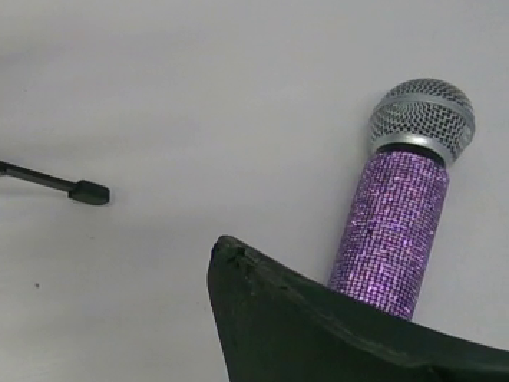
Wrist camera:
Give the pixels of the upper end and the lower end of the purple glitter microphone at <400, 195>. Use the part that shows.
<430, 79> and <370, 307>
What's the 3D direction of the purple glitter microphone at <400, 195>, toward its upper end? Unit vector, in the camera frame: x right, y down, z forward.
x=0.30, y=-0.85, z=0.44
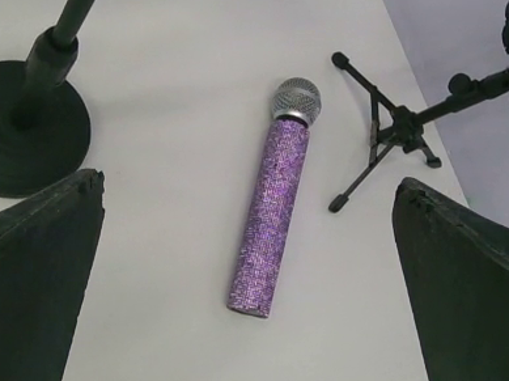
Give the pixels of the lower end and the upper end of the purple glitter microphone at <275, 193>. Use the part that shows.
<244, 313> and <304, 79>
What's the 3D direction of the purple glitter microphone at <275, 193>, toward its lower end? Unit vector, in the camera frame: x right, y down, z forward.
x=-0.25, y=0.91, z=-0.33
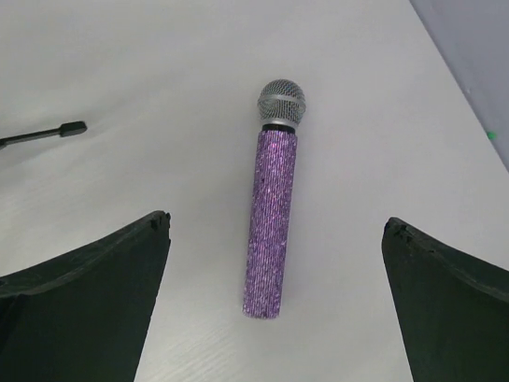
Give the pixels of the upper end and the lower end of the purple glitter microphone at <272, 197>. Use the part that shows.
<284, 79> and <259, 318>
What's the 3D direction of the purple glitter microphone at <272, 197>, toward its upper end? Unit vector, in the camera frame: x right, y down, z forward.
x=0.11, y=-0.99, z=0.06
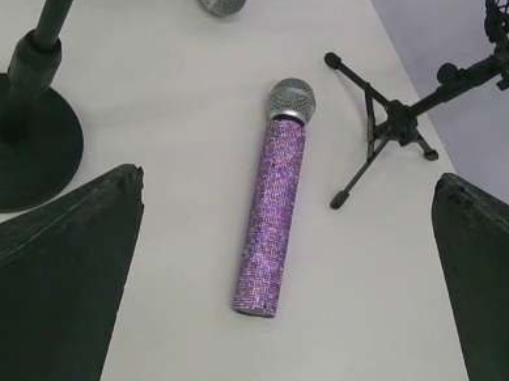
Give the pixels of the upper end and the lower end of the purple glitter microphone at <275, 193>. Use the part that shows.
<294, 78> and <254, 315>
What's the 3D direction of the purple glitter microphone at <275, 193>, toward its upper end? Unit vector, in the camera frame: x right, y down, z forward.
x=0.17, y=-0.91, z=0.37
